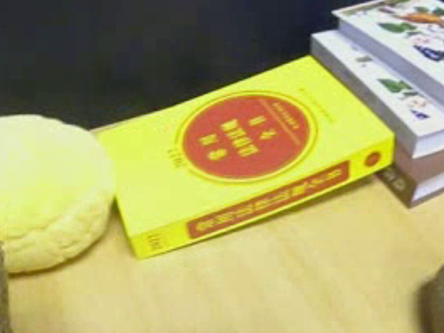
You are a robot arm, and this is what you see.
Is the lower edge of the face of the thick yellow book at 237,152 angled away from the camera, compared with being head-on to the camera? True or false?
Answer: false
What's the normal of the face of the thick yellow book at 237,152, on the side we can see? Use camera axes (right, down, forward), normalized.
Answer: x=-0.13, y=-0.69, z=-0.72
